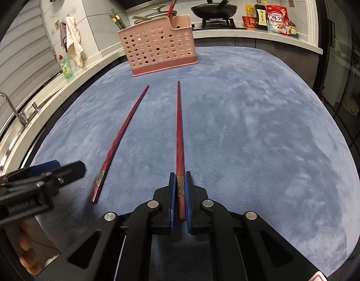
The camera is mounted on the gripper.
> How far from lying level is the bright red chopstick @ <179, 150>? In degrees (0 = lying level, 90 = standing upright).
1 degree.
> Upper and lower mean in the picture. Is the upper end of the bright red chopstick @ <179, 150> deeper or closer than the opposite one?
Deeper.
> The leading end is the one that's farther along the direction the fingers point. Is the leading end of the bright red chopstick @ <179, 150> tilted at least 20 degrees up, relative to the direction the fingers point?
Yes.
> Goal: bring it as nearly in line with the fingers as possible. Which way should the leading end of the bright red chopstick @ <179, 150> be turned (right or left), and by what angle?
Turn it 1 degree right.
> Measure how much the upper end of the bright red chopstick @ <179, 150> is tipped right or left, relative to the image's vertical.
1 degree left.
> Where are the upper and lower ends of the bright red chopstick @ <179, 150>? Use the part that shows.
<178, 81> and <181, 220>
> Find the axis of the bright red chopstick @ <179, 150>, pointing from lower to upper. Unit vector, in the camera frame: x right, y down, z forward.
x=-0.02, y=-0.74, z=0.67
